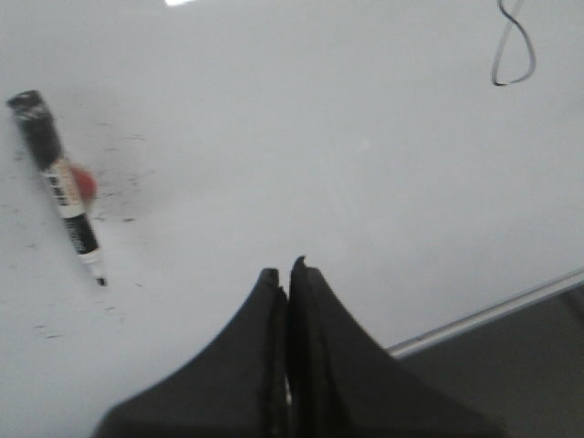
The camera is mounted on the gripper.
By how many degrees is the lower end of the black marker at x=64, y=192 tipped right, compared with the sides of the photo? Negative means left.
23
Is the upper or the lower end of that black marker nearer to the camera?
upper
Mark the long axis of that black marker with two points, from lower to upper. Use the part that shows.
x=103, y=286 and x=22, y=92
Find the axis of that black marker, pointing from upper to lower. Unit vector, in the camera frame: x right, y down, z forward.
[0.17, 0.88, 0.44]
